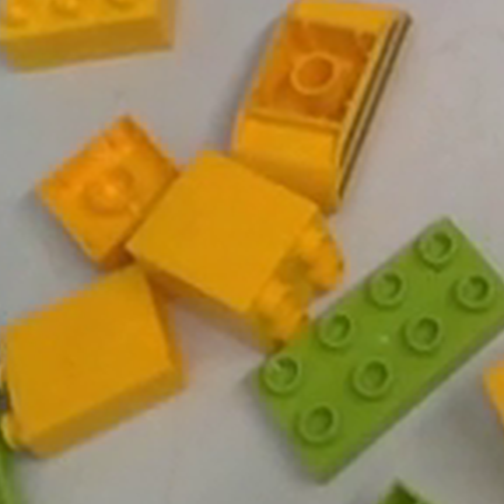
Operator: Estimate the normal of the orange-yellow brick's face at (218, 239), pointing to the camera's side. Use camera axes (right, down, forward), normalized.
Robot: (-0.27, -0.38, -0.88)
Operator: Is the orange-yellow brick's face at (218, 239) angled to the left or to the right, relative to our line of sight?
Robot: To the left.
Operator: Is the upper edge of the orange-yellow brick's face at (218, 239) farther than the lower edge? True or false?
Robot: True.
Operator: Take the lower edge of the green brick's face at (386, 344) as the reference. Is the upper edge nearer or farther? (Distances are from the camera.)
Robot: Farther.
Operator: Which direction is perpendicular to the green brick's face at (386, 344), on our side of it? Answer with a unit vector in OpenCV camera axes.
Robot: (-0.26, -0.42, -0.87)
